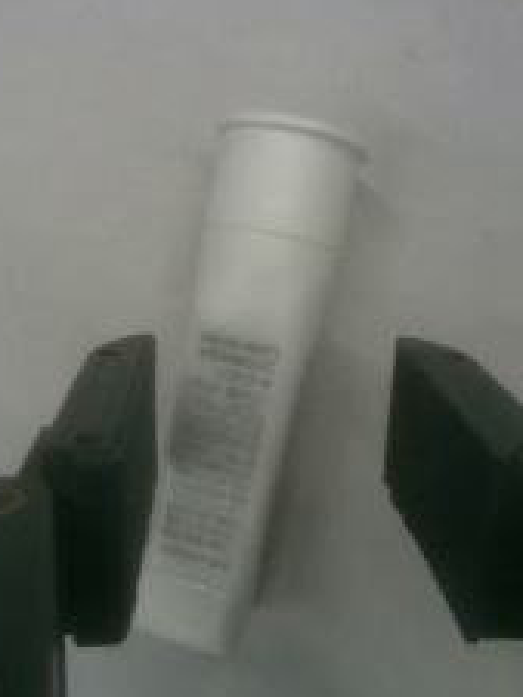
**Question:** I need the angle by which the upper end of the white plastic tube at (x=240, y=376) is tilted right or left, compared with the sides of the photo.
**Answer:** 13° right

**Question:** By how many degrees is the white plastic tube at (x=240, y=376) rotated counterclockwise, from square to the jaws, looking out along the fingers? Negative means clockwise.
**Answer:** -13

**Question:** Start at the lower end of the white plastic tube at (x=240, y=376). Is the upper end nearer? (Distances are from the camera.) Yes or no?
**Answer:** yes

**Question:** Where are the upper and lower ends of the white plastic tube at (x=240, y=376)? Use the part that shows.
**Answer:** (x=301, y=117) and (x=176, y=643)

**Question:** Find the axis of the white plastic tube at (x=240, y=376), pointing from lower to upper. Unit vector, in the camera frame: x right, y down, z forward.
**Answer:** (0.23, -0.97, -0.08)

